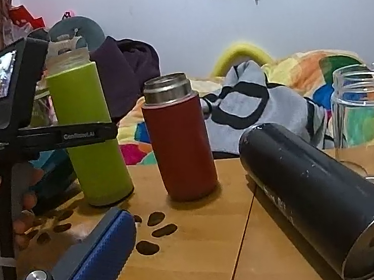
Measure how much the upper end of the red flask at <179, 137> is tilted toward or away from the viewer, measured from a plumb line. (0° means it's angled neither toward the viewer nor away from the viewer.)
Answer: 0 degrees.
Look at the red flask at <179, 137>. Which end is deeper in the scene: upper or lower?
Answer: Lower.
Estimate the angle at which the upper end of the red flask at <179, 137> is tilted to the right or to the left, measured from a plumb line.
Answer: Left by 3 degrees.
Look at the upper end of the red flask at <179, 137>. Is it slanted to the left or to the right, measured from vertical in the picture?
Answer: Left.
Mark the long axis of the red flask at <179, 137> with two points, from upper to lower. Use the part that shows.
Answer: <162, 75> and <198, 198>
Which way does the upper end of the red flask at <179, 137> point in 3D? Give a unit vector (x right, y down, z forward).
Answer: (-0.26, -0.90, -0.35)
